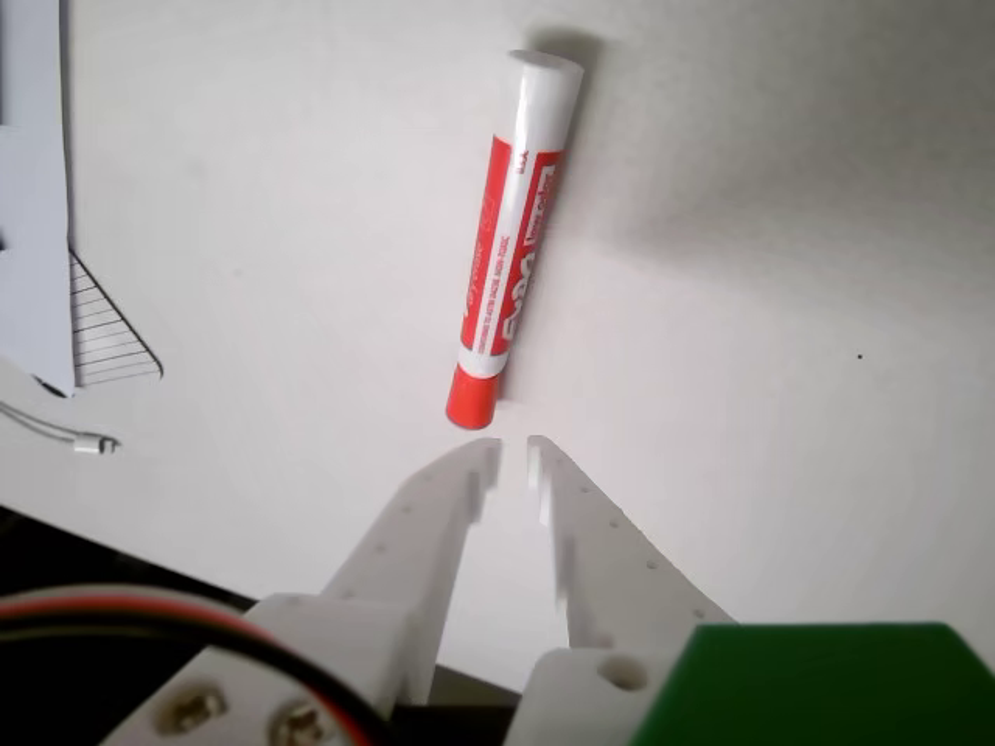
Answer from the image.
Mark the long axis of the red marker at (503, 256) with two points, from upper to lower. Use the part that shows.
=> (547, 54) and (465, 427)
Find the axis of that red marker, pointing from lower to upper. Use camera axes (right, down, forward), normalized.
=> [0.19, -0.74, -0.64]
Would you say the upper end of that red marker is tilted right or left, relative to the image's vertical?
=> right
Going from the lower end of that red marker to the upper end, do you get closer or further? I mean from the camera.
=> closer
